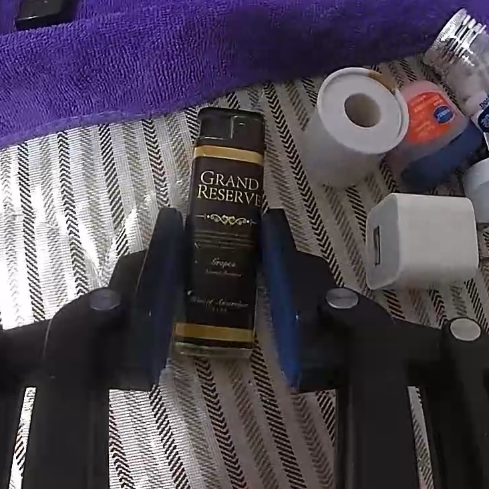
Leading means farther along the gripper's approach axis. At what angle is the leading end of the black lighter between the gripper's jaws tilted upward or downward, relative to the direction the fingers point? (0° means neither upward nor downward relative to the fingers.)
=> 45 degrees up
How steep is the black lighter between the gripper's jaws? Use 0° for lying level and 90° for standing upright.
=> 1 degree
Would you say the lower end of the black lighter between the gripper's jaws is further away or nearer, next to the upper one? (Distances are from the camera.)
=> nearer
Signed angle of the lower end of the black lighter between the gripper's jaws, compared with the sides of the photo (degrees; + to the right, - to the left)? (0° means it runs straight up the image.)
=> -6
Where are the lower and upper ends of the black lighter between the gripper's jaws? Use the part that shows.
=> x=212, y=355 and x=237, y=108
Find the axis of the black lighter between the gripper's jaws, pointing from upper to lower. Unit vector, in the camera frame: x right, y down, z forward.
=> [-0.08, 0.97, -0.22]
